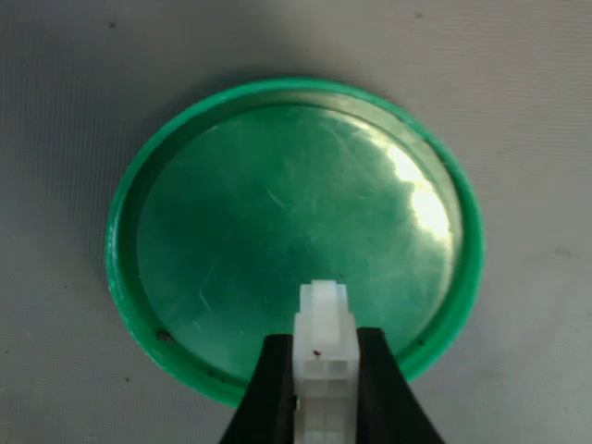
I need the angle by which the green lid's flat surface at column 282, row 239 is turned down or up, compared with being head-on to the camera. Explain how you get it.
Normal (right, down, forward): [0.09, 0.36, -0.93]
Result: 23° down
